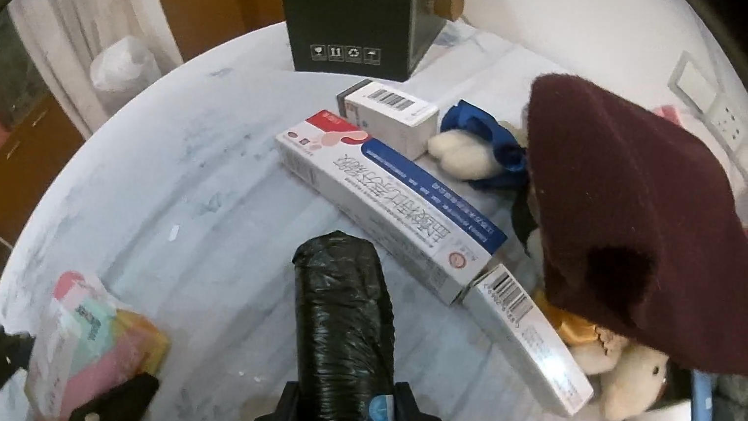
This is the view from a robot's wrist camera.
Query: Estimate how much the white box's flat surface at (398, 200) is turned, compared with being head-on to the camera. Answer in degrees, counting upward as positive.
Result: 39
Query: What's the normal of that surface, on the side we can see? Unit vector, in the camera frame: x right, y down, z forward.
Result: [0.02, -0.60, -0.80]
